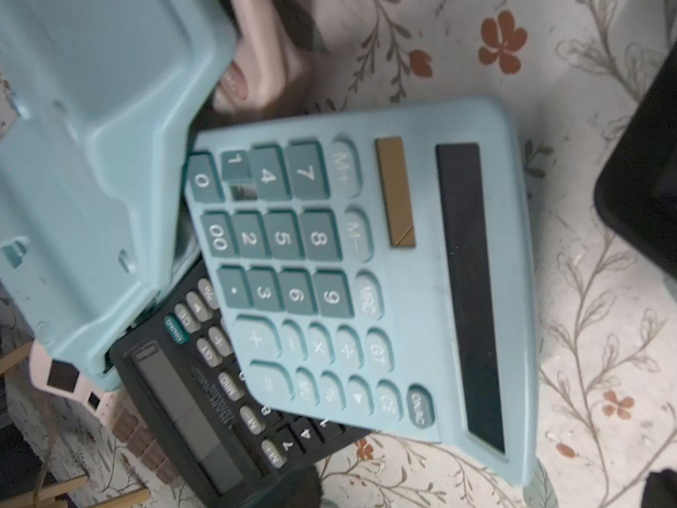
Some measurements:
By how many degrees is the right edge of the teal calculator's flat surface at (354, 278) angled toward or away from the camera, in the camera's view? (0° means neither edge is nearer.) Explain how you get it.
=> Normal (right, down, forward): x=-0.63, y=0.31, z=-0.71
Result: Toward by 40°
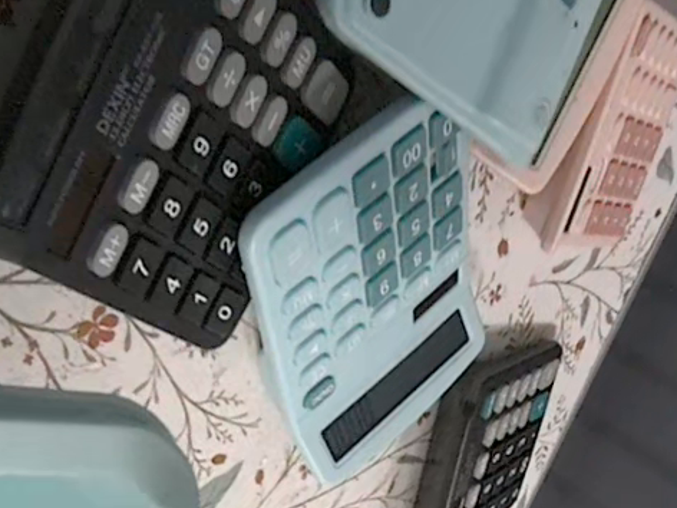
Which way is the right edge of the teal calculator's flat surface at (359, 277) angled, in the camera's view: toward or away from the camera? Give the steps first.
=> Normal (right, down, forward): x=0.69, y=0.46, z=-0.56
Result: Away
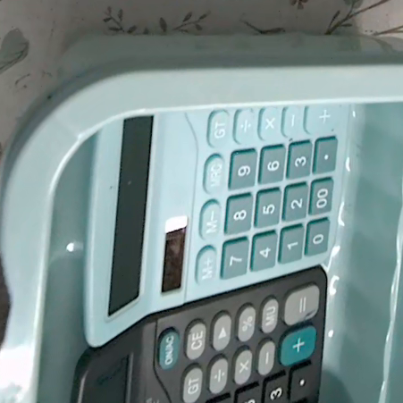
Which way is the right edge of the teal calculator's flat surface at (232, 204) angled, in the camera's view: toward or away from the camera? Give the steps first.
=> Normal (right, down, forward): x=0.47, y=0.40, z=-0.79
Result: Away
